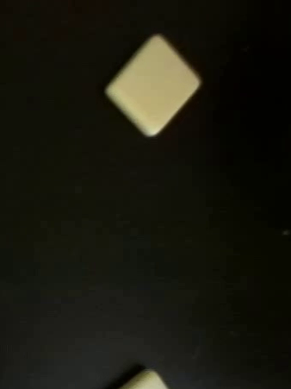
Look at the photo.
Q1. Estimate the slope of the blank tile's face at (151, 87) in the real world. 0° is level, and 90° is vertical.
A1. 1°

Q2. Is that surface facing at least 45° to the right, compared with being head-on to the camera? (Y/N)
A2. N

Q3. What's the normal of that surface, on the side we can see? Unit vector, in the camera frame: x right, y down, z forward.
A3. x=0.53, y=0.01, z=-0.85

